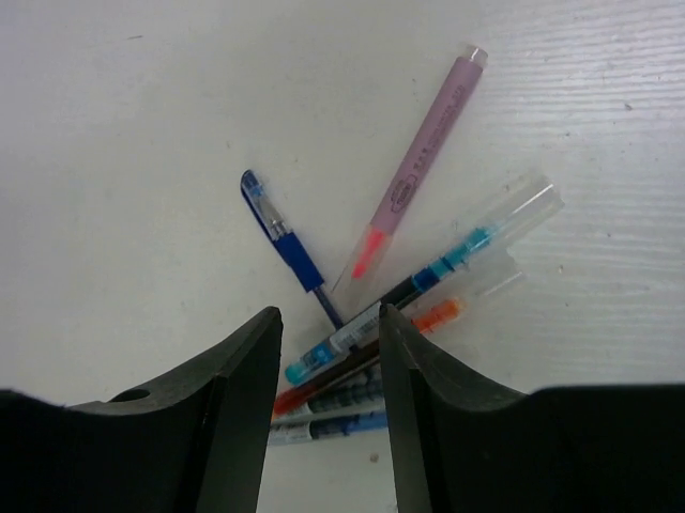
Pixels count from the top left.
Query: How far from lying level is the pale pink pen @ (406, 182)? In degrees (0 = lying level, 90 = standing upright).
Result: 0°
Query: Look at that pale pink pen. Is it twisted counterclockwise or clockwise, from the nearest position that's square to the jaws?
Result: clockwise
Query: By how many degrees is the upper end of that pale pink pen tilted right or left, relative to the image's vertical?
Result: right by 28°
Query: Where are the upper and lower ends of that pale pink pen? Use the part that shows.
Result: (478, 47) and (343, 301)
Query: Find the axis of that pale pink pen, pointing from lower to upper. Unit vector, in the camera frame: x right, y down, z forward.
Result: [0.44, -0.85, -0.28]
